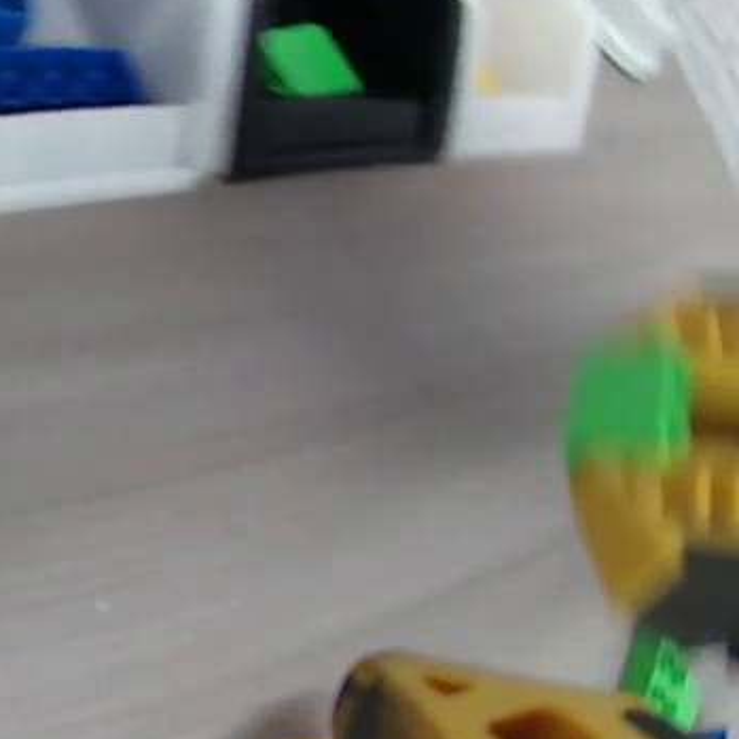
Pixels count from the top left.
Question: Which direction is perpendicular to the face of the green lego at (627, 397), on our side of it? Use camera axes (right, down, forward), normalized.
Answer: [-0.47, -0.58, -0.66]

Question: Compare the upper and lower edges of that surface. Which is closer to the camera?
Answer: lower

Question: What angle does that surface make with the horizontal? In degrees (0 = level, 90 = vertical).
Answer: 67°

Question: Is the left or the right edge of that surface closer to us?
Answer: right

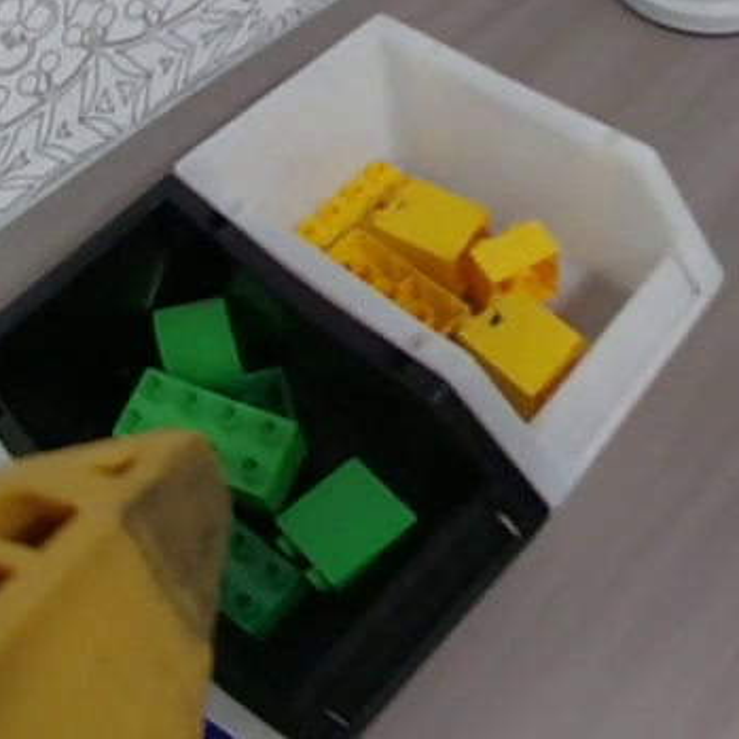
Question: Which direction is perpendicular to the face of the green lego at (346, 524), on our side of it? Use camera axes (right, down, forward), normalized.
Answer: [-0.11, -0.49, -0.86]

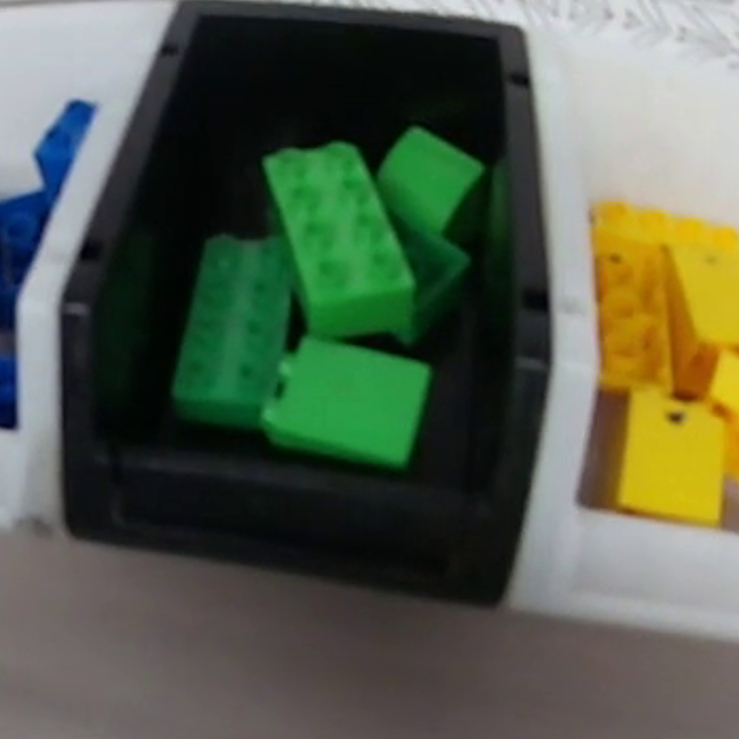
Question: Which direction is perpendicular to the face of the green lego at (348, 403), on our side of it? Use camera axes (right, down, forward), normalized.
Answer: [0.03, -0.54, -0.84]

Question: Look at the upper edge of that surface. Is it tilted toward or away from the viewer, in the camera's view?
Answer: away

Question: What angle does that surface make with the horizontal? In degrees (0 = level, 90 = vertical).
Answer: 2°

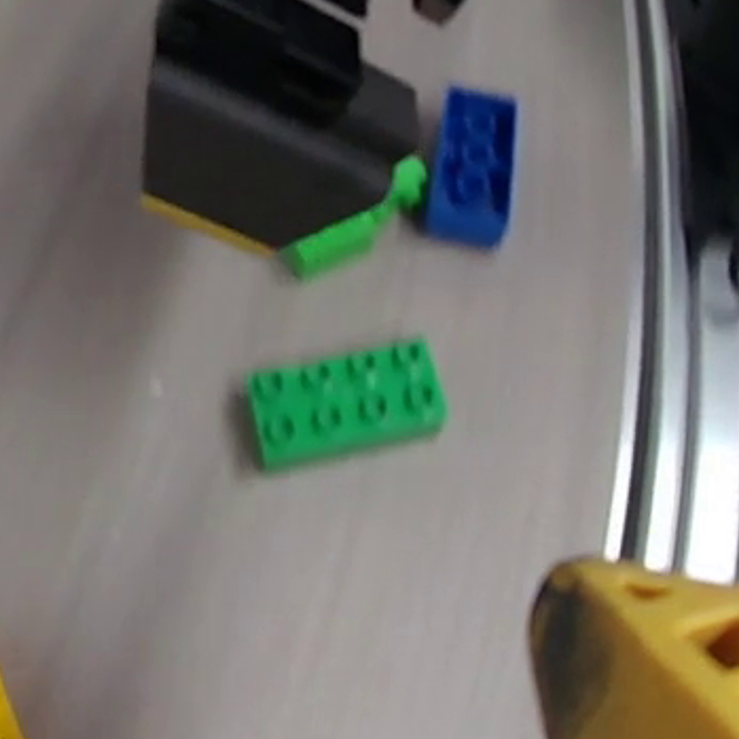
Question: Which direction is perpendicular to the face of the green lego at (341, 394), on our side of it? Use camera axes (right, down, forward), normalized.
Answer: [0.10, -0.35, -0.93]

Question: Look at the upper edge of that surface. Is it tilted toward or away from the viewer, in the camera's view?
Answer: away

